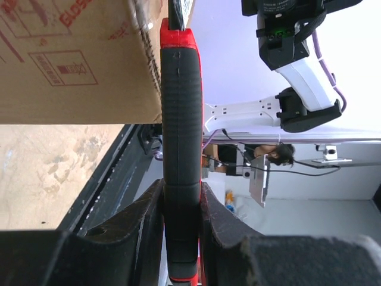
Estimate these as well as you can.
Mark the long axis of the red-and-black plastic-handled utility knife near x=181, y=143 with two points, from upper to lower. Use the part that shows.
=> x=180, y=0 and x=182, y=285
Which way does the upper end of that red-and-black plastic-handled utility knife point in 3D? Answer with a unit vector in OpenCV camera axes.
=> [0.00, -0.96, -0.28]
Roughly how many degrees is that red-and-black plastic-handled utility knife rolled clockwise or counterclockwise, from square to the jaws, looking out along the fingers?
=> 0 degrees
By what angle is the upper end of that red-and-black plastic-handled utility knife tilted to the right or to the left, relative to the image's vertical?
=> 0 degrees
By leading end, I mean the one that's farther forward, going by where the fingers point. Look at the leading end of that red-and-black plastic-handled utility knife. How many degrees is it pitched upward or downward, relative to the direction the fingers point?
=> 58 degrees upward
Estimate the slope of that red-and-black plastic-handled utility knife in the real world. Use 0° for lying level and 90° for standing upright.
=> 3 degrees
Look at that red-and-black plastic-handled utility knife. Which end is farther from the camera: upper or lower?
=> the lower end
